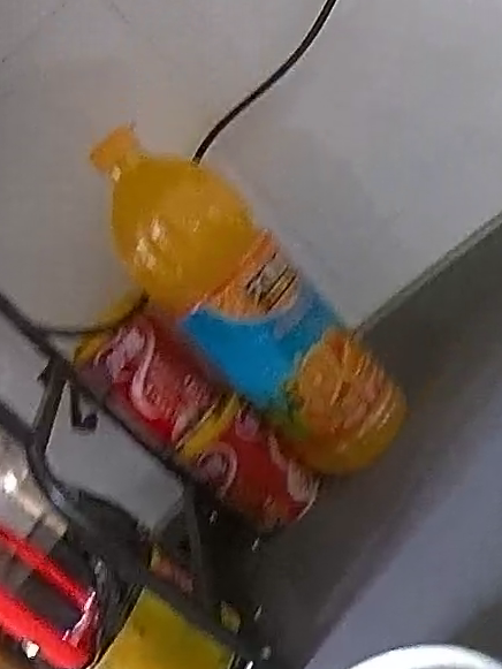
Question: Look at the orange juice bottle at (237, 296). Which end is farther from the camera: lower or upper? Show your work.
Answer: Ends: lower (378, 454); upper (103, 139)
Axis, upper to lower (right, down, forward): [0.67, 0.72, 0.18]
Result: the lower end

